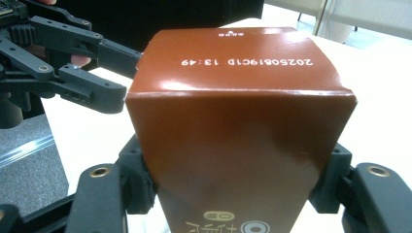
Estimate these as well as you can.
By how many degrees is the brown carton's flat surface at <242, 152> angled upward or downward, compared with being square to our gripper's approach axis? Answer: Downward by 20°.
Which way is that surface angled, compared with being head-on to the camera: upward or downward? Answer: Downward.
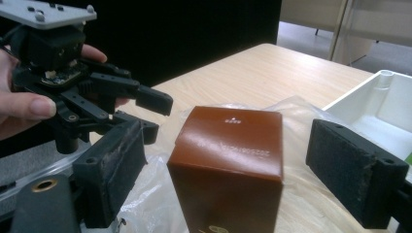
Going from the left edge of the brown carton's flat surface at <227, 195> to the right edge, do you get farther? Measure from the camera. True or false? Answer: False.
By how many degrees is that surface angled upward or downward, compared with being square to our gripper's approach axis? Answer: Downward by 20°.
